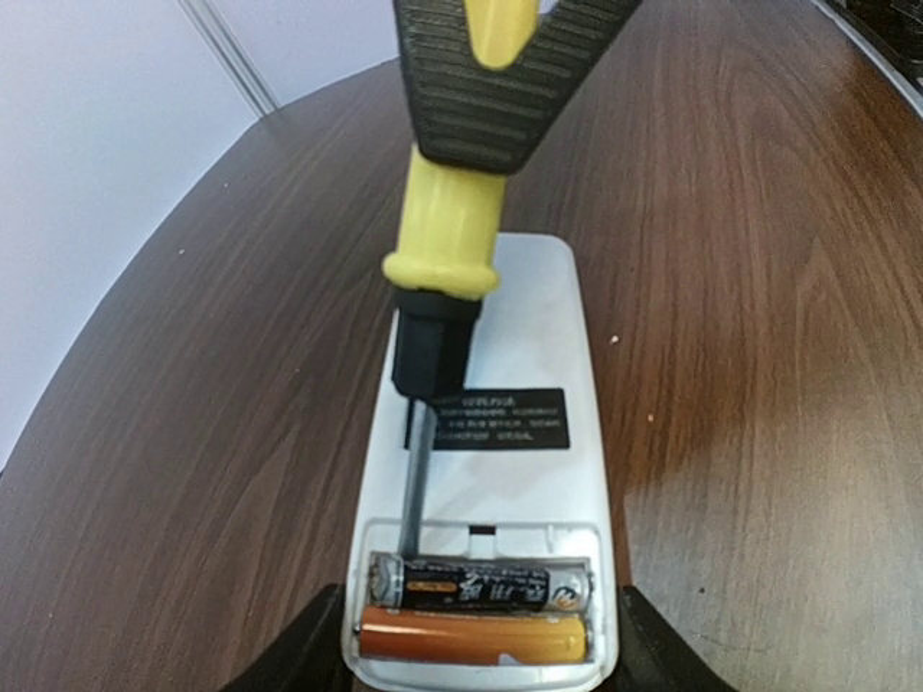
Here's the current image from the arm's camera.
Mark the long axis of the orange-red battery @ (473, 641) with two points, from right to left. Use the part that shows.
(586, 643) and (360, 629)
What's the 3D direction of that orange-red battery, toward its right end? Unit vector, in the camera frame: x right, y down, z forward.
[1.00, 0.08, -0.02]
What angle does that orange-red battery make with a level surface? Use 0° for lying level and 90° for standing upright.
25°
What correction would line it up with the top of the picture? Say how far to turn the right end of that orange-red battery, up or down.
Turn it 3° up
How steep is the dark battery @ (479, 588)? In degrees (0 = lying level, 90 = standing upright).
24°
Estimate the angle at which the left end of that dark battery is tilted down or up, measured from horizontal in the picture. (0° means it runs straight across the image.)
1° up
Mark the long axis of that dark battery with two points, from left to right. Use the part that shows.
(369, 582) and (590, 586)
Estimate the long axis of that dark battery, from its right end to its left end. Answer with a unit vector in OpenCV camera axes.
[-1.00, -0.03, 0.02]
